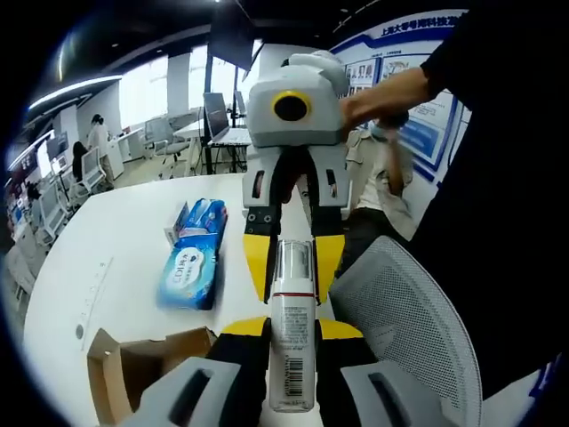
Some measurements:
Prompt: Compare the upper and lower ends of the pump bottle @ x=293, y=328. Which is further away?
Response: the upper end

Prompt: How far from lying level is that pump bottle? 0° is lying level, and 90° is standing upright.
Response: 11°

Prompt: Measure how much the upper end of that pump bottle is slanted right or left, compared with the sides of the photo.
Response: 0°

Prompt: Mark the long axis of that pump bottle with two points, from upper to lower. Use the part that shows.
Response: x=293, y=240 and x=292, y=412

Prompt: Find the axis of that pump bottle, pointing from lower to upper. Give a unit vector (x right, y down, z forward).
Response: (0.04, -0.73, 0.68)

